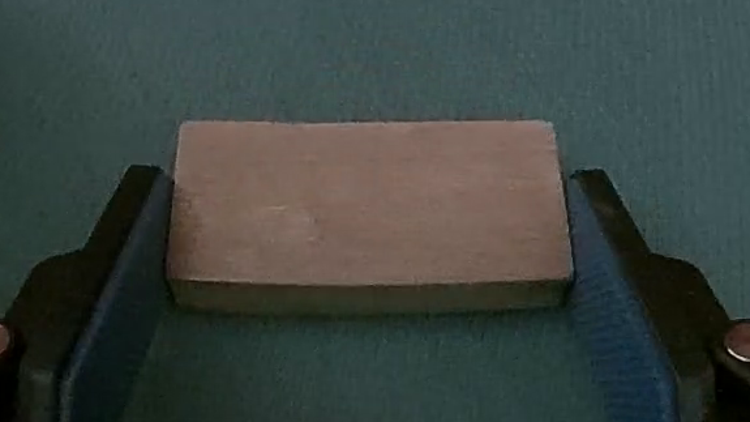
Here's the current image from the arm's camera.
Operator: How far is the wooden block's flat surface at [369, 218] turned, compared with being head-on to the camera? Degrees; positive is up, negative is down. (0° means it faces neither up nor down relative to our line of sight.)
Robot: 22
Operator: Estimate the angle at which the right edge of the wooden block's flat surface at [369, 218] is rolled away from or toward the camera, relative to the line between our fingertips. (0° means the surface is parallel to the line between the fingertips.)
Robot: 1 deg toward
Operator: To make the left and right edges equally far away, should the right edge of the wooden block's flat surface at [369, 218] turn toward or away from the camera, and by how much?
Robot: turn it 1 deg away from the camera
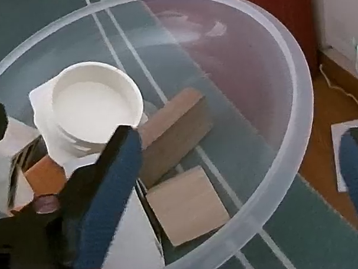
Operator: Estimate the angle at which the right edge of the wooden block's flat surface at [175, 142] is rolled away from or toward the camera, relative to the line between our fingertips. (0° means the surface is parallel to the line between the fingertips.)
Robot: 46 deg away
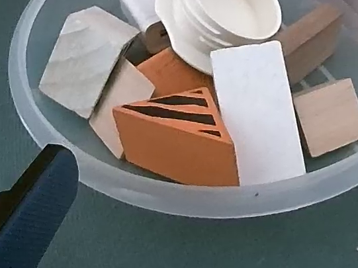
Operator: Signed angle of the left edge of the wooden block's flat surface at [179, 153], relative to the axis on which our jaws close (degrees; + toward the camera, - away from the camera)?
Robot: -29
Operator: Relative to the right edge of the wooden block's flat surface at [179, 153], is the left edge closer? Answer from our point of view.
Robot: no
